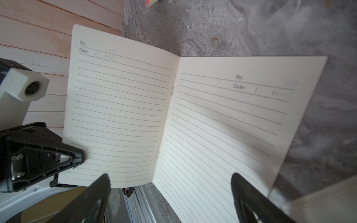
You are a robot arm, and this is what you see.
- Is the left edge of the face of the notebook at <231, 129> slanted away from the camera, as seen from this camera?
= Yes.
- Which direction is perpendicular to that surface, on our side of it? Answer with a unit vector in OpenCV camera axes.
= x=-0.75, y=0.01, z=-0.66
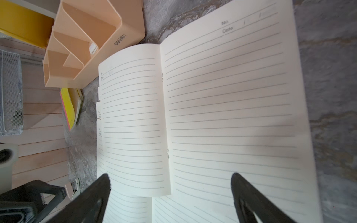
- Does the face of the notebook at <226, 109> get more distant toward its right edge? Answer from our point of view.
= No.
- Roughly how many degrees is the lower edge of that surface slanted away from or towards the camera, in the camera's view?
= Away by 1 deg.
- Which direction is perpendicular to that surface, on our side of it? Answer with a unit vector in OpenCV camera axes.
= x=-0.57, y=0.03, z=-0.82
